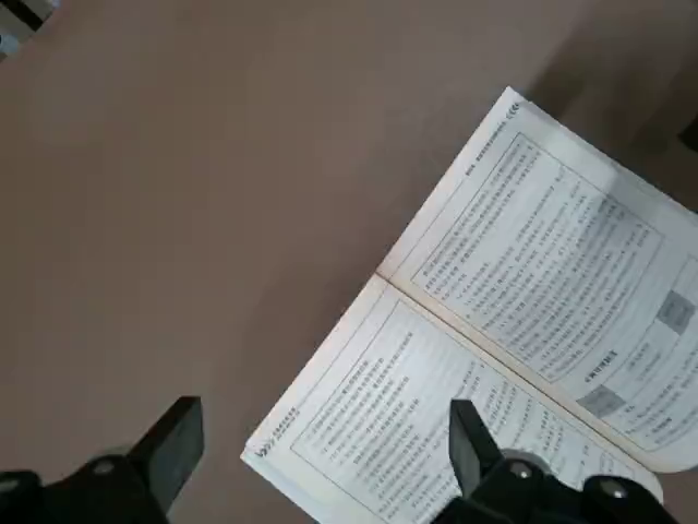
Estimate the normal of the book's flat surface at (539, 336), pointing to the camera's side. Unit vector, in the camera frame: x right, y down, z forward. [0.03, -0.16, -0.99]
